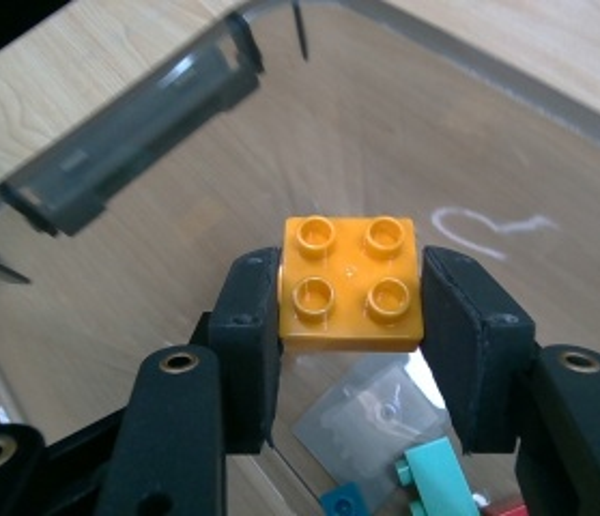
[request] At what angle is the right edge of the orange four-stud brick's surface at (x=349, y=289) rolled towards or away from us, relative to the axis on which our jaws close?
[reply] 1° towards us
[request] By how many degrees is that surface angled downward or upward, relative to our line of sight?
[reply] 24° upward
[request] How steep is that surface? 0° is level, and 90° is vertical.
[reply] 8°
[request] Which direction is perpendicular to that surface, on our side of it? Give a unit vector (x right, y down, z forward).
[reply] [-0.04, -0.46, -0.89]
